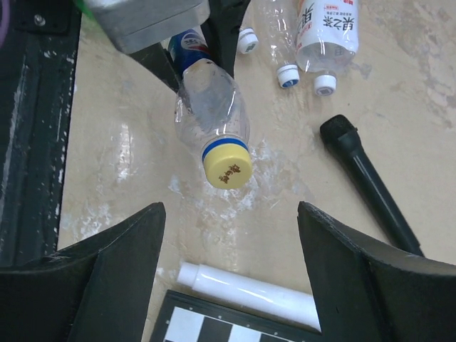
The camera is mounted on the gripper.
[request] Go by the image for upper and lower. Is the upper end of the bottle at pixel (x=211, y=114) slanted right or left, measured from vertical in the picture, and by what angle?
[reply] 17 degrees left
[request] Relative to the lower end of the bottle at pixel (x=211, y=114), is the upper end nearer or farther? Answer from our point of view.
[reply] Farther
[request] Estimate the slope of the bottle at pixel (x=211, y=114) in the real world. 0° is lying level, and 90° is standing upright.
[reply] 18 degrees
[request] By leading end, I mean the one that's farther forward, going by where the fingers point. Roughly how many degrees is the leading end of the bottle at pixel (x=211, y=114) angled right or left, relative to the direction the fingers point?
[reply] 16 degrees left
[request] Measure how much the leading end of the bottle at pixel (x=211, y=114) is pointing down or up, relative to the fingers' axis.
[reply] 11 degrees up
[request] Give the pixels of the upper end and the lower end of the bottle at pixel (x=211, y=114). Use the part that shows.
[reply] (x=185, y=30) and (x=234, y=188)
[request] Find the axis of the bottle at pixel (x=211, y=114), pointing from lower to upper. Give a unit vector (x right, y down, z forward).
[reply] [-0.26, -0.83, 0.49]
